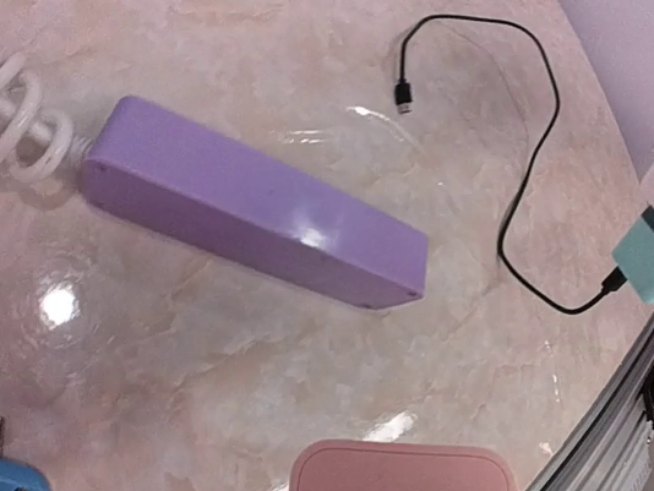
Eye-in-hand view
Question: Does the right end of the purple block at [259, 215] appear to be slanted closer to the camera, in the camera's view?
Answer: No

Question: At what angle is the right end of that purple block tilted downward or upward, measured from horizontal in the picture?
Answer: 23° downward

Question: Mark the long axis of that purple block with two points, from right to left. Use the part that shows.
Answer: [426, 288] and [92, 144]

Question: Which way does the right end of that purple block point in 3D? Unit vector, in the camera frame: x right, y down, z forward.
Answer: x=0.85, y=0.37, z=0.38

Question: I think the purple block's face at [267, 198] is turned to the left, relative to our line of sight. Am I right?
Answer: No

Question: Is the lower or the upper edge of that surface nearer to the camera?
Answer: The lower edge

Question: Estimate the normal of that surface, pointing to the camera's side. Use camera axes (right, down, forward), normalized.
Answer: x=0.50, y=-0.25, z=-0.83

